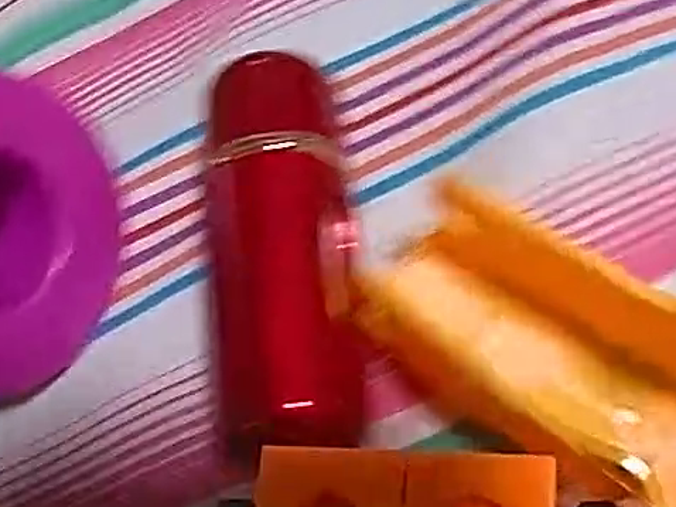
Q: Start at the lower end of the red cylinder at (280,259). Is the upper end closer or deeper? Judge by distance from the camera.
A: deeper
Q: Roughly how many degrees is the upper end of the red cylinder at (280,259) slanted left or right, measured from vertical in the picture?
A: left by 4 degrees
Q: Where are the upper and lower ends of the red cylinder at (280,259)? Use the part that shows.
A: (269,50) and (297,468)
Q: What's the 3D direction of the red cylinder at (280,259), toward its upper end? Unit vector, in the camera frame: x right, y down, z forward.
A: x=-0.09, y=-0.92, z=0.37
